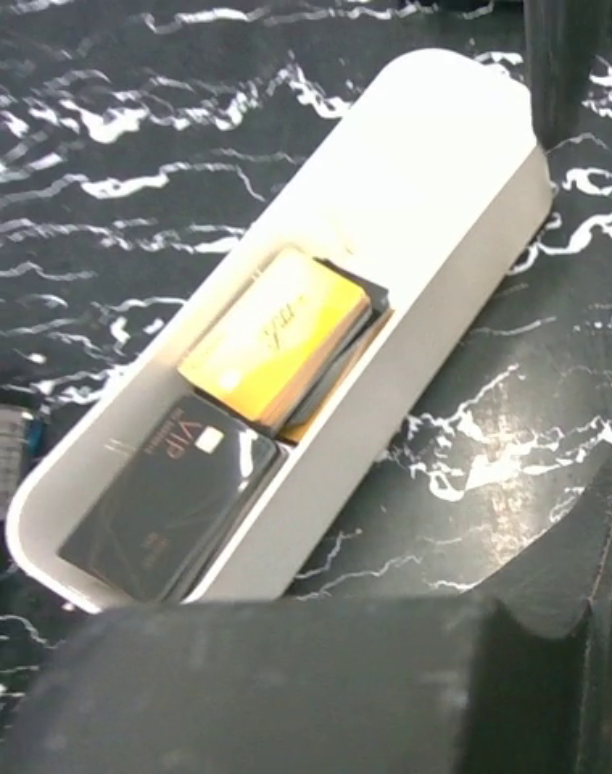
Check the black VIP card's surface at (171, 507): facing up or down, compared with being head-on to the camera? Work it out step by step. Normal (right, down, forward): x=-0.38, y=-0.33, z=-0.86
Result: Up
